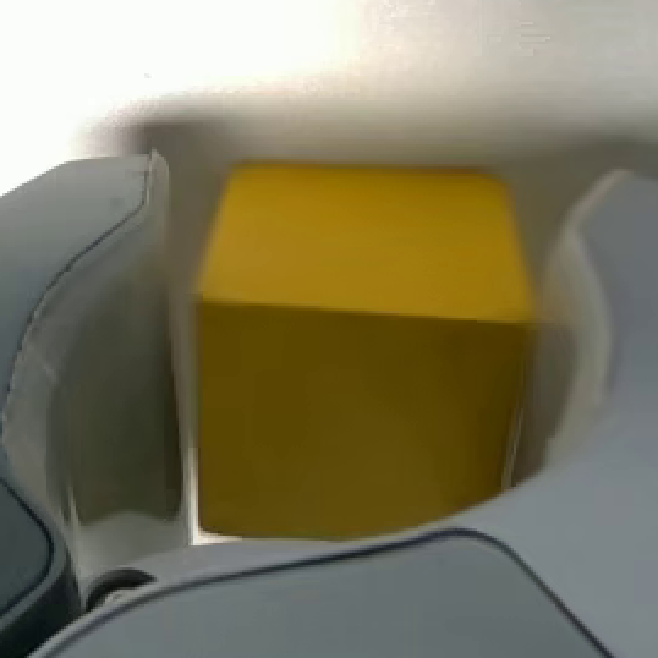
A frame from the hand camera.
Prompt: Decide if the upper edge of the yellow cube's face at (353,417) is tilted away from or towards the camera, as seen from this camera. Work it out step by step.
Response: Normal (right, down, forward): [-0.05, 0.47, -0.88]
Result: Towards

